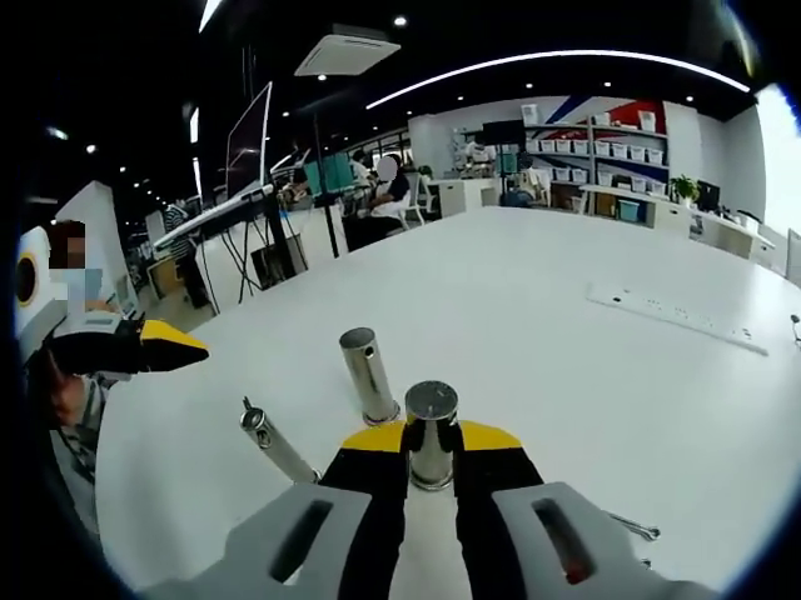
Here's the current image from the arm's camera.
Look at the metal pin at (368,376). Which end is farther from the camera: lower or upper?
Lower.

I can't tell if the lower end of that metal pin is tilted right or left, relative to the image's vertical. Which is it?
Right.

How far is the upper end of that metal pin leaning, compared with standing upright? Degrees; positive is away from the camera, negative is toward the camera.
2

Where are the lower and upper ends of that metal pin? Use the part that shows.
(383,422) and (354,328)

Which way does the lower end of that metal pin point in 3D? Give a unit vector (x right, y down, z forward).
x=0.15, y=0.90, z=0.42

